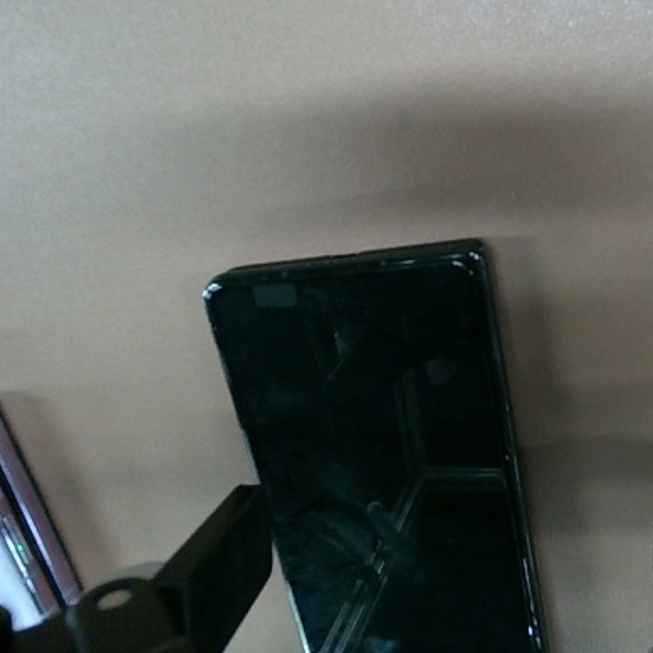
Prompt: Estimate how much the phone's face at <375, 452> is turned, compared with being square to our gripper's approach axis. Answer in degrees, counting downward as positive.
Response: 13

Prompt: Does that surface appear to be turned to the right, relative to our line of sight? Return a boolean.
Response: false

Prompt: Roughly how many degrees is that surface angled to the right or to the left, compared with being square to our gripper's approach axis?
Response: 6 degrees left

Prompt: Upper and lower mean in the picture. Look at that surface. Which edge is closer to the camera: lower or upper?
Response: upper

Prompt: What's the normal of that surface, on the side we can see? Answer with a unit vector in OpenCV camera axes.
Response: (-0.34, 0.40, -0.85)

